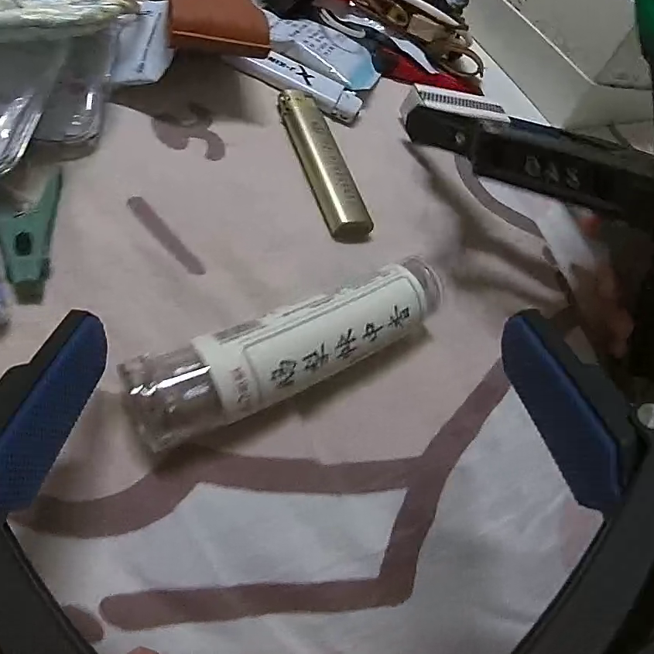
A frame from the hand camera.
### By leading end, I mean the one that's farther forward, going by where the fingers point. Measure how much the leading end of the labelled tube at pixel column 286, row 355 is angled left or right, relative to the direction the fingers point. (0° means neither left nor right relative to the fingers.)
55 deg right

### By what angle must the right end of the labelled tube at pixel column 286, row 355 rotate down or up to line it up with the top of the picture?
Turn it 24 deg down

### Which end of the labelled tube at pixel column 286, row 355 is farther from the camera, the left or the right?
Right

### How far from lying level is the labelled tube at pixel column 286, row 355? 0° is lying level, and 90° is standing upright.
0 deg

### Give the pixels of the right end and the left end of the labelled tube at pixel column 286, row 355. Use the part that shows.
column 440, row 280 and column 128, row 417

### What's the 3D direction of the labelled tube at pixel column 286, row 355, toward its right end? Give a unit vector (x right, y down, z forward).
(0.79, -0.36, 0.50)

